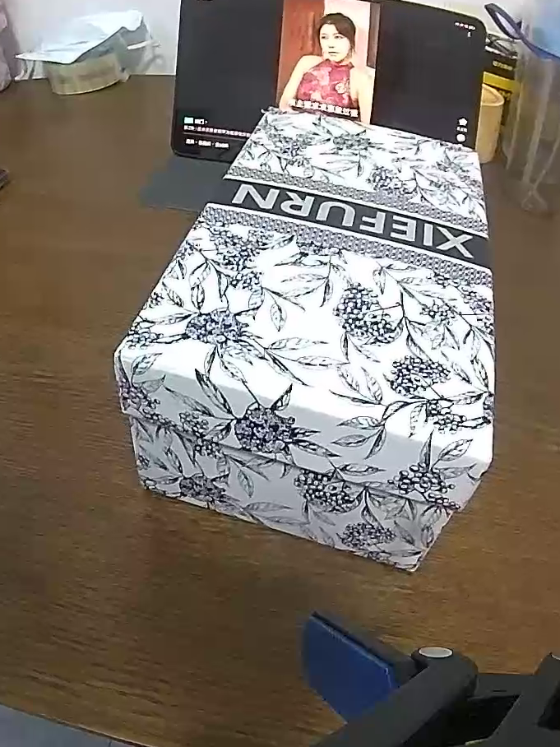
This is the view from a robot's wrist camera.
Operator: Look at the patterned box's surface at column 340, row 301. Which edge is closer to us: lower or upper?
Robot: Lower.
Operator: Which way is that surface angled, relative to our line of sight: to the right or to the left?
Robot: Right.
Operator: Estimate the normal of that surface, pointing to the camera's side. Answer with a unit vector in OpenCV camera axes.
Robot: [0.07, -0.68, -0.73]
